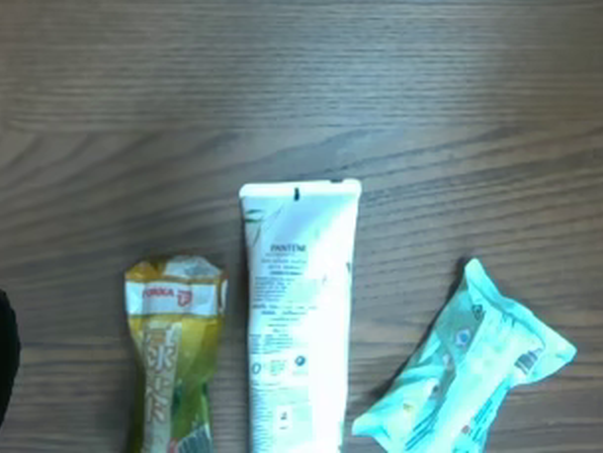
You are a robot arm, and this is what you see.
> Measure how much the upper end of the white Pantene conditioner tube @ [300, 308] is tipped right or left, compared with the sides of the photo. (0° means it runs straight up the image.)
1° right.
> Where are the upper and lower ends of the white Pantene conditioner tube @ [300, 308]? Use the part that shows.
[303, 179] and [297, 452]
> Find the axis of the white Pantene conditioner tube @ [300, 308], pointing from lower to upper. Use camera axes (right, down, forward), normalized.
(0.02, -1.00, 0.01)
